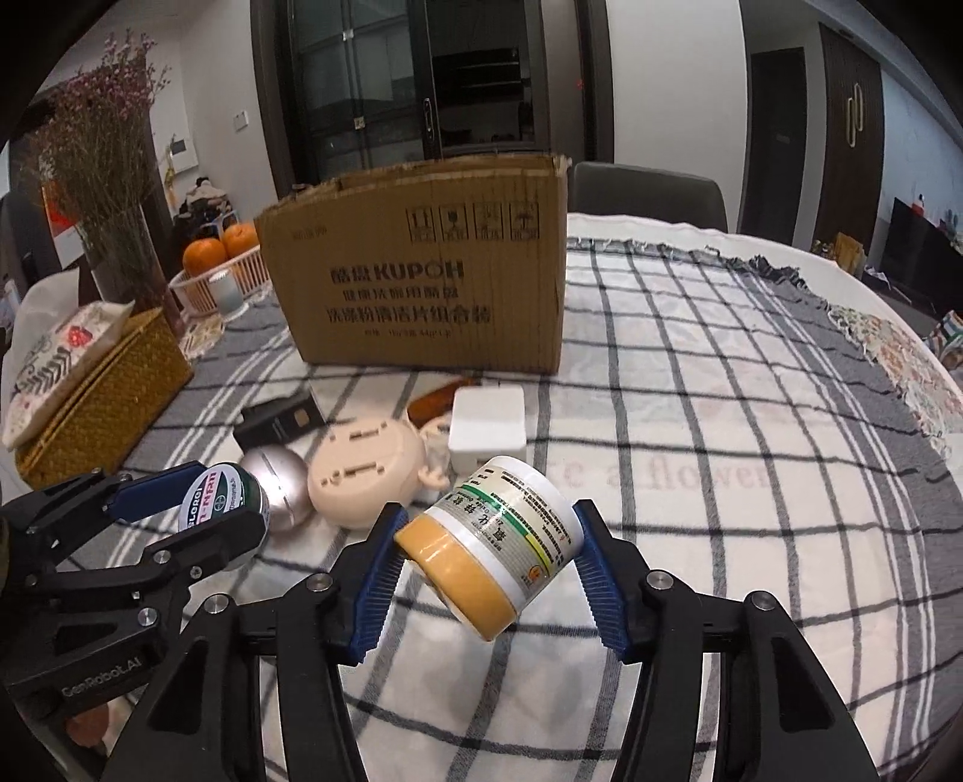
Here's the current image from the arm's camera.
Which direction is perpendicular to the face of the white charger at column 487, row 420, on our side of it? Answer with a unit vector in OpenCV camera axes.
(-0.07, -0.76, -0.65)
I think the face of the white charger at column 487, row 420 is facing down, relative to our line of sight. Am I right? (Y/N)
N
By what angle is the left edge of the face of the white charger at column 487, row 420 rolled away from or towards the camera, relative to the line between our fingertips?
4° away
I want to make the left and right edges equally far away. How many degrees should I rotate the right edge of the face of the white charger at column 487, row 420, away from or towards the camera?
turn it 5° away from the camera
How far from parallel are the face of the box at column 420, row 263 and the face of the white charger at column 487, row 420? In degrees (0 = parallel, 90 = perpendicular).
88°
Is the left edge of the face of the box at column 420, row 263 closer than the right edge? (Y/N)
N
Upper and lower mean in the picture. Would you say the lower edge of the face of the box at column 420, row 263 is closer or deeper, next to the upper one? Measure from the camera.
deeper
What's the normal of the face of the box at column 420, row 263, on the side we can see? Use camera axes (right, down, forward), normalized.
(-0.20, 0.67, -0.71)
